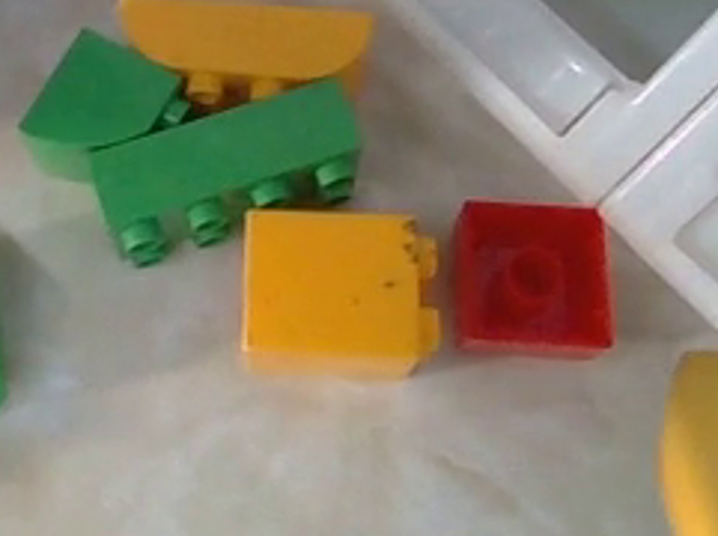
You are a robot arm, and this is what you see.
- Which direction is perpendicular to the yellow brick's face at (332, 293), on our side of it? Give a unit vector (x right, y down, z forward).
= (0.07, -0.22, -0.97)
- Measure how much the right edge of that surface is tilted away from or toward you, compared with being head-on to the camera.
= Away by 3°
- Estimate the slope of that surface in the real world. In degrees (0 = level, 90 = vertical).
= 0°
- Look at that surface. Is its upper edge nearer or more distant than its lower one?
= More distant
